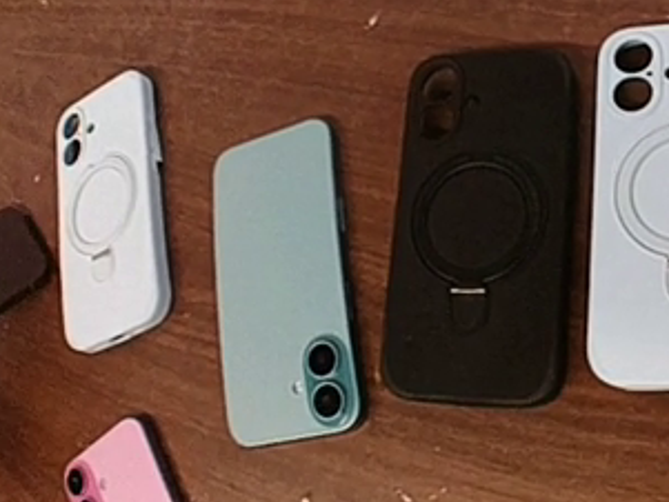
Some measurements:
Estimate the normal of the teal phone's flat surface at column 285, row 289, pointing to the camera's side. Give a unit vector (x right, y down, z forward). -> x=-0.51, y=-0.25, z=-0.82
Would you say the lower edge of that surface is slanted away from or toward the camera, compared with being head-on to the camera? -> Toward.
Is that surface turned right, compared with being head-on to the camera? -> No.
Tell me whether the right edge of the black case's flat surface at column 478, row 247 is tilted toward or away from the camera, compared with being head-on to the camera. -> Toward.
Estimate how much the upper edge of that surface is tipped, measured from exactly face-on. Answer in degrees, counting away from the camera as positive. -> 15
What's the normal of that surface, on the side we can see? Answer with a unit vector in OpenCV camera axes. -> x=-0.50, y=-0.24, z=-0.83
